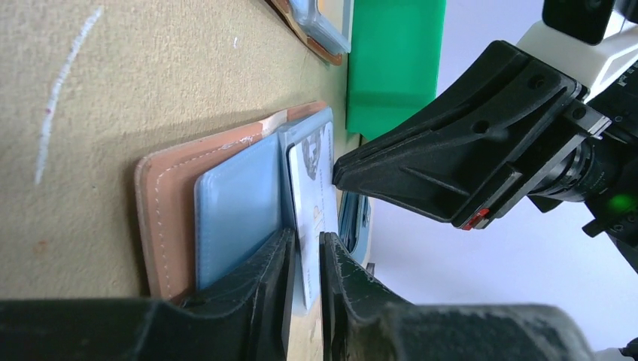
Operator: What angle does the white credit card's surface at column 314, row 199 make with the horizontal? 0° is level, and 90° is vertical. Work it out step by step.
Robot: Normal (right, down, forward): [0.93, 0.05, -0.37]
Up: [0.96, 0.06, -0.28]
Result: 5 degrees
